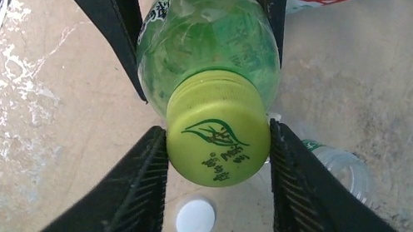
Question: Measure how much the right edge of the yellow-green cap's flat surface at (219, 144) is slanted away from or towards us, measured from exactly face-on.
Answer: 4 degrees away from us

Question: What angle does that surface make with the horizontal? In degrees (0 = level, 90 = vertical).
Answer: 31 degrees

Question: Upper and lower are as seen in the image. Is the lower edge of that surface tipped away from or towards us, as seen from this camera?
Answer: away from us

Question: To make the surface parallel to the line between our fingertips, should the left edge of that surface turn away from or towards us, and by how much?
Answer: turn it 3 degrees away from us

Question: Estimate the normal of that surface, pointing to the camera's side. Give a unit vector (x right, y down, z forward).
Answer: (0.01, 0.59, -0.81)

